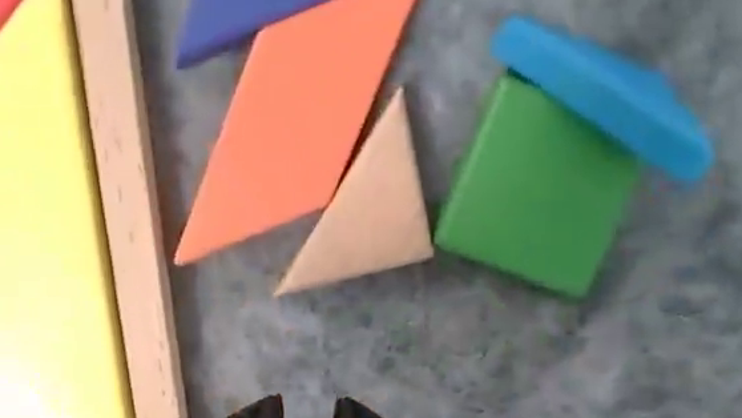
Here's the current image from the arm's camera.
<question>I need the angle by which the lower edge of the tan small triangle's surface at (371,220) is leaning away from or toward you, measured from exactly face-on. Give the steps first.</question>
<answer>Normal (right, down, forward): (0.11, 0.05, -0.99)
Result: away by 4°</answer>
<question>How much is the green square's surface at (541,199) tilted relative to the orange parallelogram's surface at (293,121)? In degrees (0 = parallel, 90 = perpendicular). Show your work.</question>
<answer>Normal (right, down, forward): (0.07, 0.07, -1.00)
Other normal: (0.11, 0.06, -0.99)
Result: 3°</answer>
